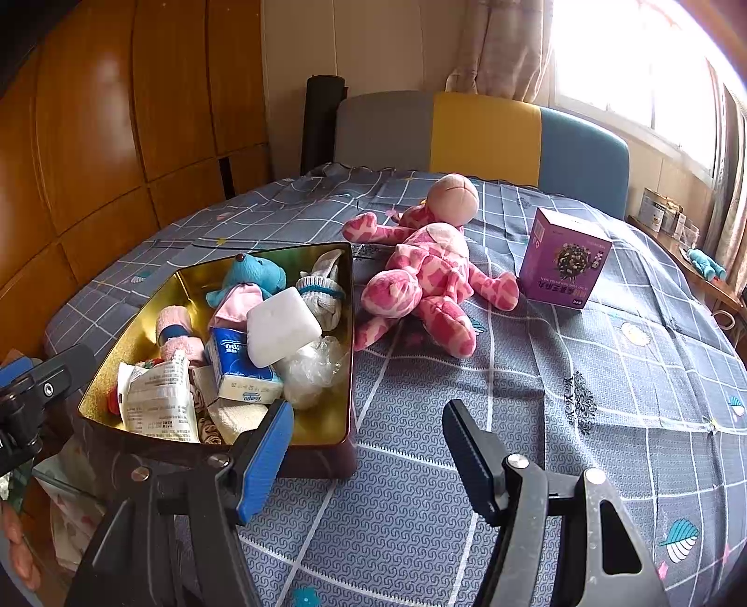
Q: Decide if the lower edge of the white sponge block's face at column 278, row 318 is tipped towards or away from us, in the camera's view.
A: towards
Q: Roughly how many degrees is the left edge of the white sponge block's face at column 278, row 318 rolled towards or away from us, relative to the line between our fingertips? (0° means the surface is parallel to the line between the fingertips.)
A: away by 17 degrees
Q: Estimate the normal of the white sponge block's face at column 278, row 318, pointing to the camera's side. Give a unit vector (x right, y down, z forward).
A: (-0.27, -0.83, -0.48)
